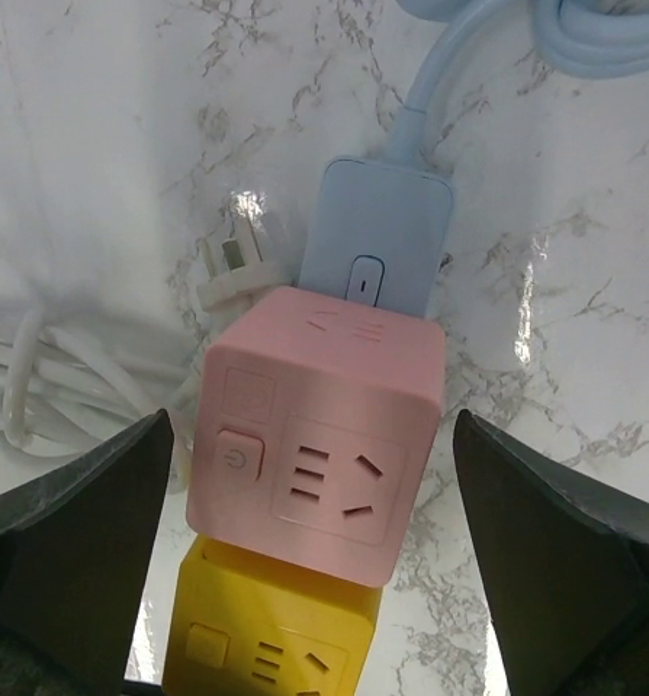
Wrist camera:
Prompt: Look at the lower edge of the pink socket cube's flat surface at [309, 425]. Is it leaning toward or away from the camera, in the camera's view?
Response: away from the camera

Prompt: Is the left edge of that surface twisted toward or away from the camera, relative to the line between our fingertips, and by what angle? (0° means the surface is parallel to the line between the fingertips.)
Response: away from the camera by 12°

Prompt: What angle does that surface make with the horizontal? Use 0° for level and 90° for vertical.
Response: 1°

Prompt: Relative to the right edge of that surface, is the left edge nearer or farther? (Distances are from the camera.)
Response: farther

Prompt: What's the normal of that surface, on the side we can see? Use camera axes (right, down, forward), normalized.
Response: (-0.19, 0.30, -0.94)

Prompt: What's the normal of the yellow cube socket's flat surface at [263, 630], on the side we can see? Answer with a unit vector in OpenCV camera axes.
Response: (-0.18, 0.30, -0.94)

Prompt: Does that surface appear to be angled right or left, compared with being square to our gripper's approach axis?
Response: left

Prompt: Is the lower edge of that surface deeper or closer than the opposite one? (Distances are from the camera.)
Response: deeper

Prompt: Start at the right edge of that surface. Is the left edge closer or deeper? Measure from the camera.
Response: deeper

